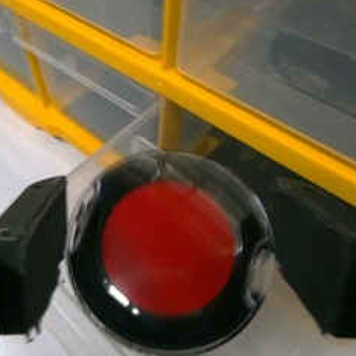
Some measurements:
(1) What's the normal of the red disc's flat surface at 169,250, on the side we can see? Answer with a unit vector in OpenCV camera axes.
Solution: [0.04, -0.36, -0.93]
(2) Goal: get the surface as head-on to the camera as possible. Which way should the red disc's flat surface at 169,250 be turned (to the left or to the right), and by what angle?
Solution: Turn it 1° left
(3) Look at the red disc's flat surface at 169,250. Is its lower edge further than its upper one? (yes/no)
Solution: No
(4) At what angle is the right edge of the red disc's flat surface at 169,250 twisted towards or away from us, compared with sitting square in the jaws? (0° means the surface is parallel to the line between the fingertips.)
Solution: 5° towards
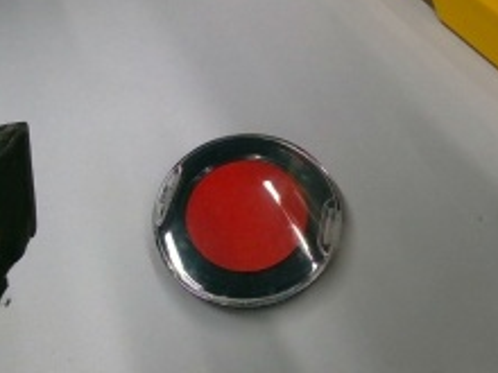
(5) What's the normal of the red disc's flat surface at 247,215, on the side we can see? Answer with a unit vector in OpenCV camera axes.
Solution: [-0.06, -0.50, -0.87]
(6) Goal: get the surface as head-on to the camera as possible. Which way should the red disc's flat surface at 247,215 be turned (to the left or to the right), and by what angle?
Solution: Turn it 4° right
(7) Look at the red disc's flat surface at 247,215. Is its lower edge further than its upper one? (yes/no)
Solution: No
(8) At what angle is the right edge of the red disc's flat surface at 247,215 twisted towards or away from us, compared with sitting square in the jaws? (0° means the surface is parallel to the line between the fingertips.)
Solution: 7° towards
